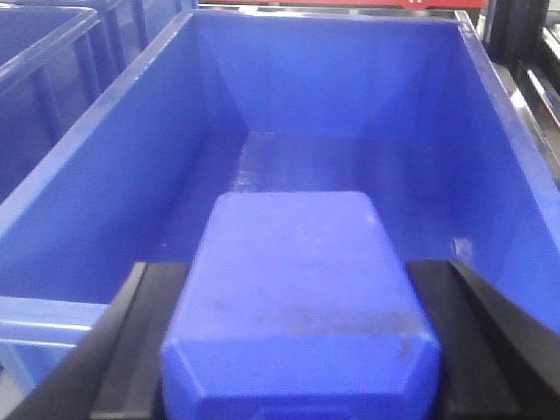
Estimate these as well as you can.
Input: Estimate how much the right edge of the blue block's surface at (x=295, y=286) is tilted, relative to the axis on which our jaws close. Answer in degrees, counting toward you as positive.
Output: 1
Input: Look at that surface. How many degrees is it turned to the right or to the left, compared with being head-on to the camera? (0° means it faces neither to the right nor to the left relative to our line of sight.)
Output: Right by 1°.
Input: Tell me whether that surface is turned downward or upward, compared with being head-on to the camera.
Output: Up.
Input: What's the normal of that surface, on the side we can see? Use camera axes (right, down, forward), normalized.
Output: [-0.01, -0.88, -0.48]
